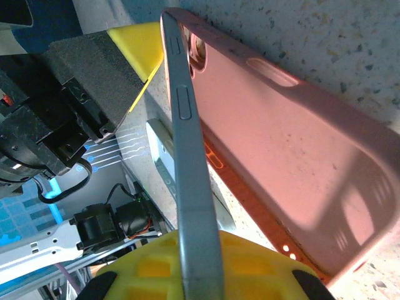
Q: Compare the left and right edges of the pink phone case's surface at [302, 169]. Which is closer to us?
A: the right edge
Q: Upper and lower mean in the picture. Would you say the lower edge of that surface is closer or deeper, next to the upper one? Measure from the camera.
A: deeper
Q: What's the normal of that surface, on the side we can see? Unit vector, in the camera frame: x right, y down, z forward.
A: x=-0.86, y=0.35, z=-0.38
